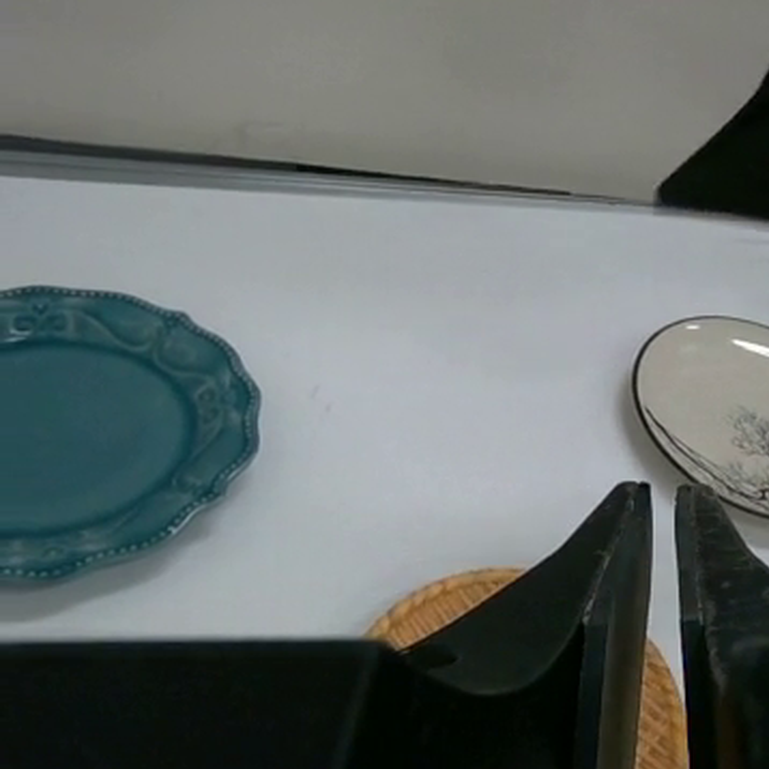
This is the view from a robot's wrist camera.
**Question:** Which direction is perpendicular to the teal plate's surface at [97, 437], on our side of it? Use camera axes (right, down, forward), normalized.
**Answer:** (0.10, -0.69, -0.72)

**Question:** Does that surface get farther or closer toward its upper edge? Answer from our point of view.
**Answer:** Farther

